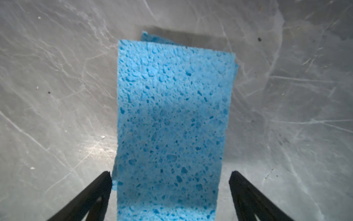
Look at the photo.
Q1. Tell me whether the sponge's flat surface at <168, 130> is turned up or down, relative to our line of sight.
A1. down

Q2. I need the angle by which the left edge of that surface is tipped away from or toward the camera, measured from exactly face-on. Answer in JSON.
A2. {"direction": "toward", "degrees": 2}

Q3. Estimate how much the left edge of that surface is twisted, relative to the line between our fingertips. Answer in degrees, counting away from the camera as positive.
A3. -3

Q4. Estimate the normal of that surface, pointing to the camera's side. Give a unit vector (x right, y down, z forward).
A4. (0.09, 0.16, -0.98)

